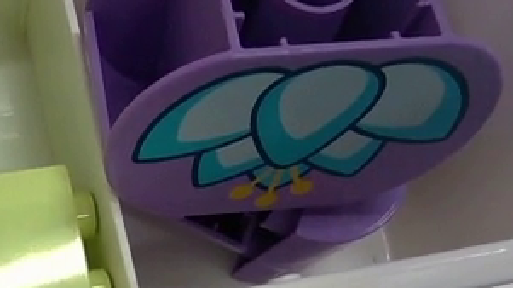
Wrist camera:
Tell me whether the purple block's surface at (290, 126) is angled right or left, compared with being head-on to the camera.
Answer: Right.
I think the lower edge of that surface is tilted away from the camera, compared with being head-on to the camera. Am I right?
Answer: Yep.
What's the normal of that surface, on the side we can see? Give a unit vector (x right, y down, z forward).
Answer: [0.22, 0.78, -0.59]
